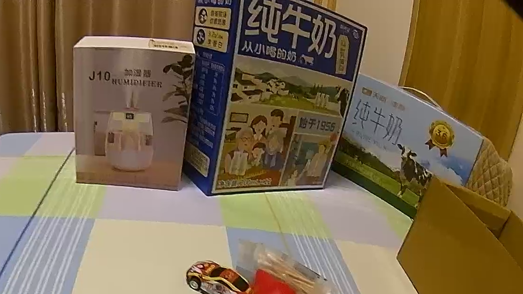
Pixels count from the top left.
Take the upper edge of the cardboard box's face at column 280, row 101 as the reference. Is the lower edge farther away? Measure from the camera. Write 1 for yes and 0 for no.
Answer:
1
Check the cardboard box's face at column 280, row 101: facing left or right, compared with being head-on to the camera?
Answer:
Right
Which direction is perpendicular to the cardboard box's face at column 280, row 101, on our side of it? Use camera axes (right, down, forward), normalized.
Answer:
(0.57, 0.38, -0.73)
